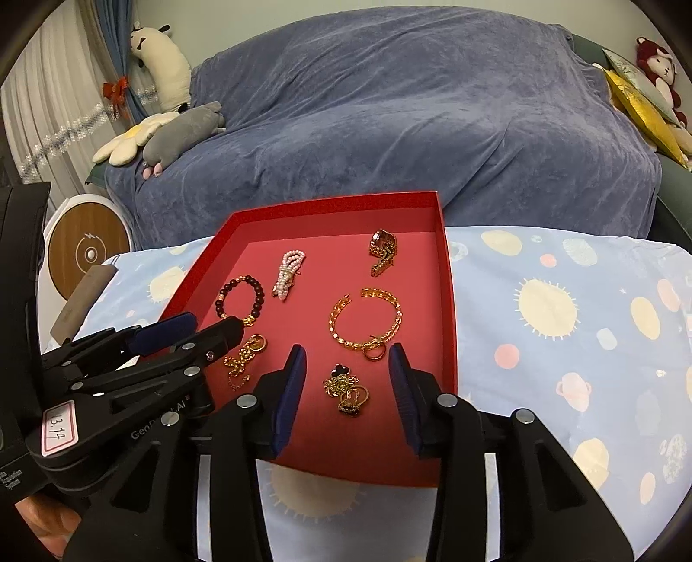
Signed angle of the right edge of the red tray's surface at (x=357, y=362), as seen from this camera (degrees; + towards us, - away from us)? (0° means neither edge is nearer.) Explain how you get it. Normal (right, down, forward): [-0.21, -0.67, -0.71]
Result: 11
